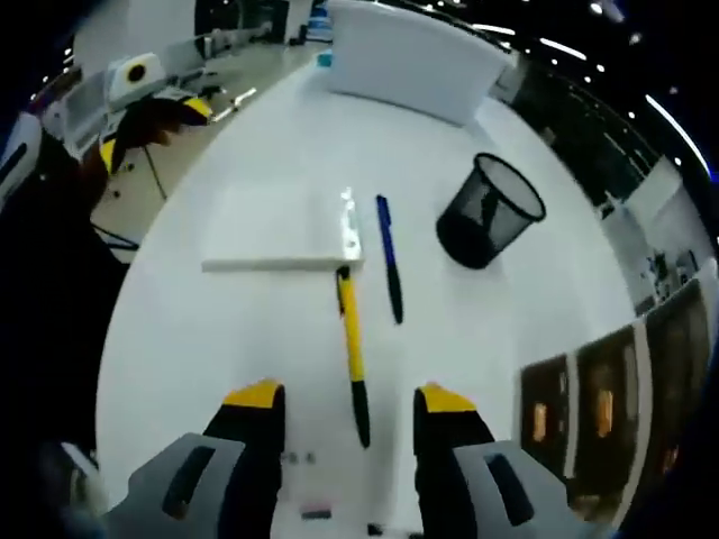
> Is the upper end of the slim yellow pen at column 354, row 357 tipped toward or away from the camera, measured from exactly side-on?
Away from the camera
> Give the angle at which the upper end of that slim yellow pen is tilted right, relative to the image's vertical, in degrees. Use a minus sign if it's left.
-6
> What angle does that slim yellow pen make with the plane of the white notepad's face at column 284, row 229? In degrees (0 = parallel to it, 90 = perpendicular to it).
0°
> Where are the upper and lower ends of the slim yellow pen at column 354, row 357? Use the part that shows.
column 345, row 266 and column 365, row 447
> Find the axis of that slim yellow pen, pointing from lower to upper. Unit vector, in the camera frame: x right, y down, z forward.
(-0.12, -0.87, 0.48)
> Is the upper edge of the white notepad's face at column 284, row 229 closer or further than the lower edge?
Further
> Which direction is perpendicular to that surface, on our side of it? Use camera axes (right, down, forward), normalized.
(0.19, -0.50, -0.85)
